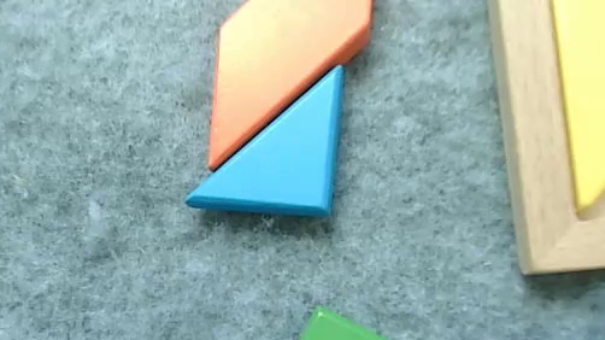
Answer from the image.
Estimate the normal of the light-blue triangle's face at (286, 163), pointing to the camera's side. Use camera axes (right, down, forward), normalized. (-0.08, -0.31, -0.95)
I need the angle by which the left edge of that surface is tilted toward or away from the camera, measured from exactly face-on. Away from the camera by 7°.
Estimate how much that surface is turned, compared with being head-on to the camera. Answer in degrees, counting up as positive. 19
